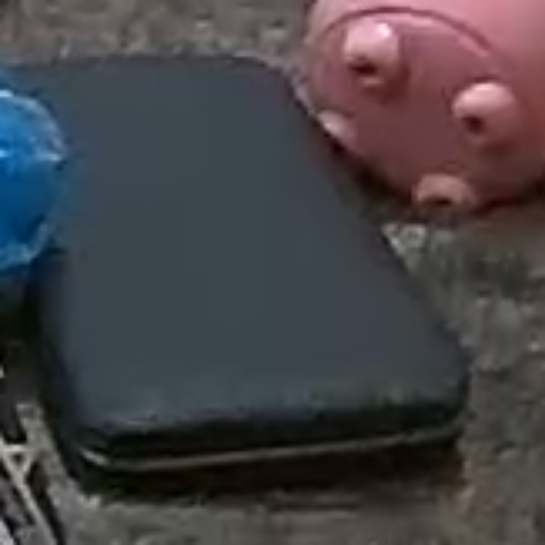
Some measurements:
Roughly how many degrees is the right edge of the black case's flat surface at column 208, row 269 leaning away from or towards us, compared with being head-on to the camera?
6 degrees away
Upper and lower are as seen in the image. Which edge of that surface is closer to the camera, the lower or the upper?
Lower
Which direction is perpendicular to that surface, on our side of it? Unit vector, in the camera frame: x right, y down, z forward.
x=0.07, y=-0.84, z=-0.53
